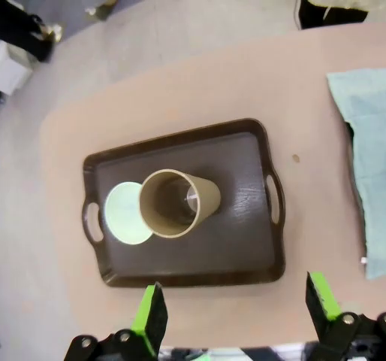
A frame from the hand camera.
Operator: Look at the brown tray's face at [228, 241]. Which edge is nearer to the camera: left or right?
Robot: Right.
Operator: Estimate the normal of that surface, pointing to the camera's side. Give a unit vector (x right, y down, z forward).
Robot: [-0.33, 0.01, -0.94]
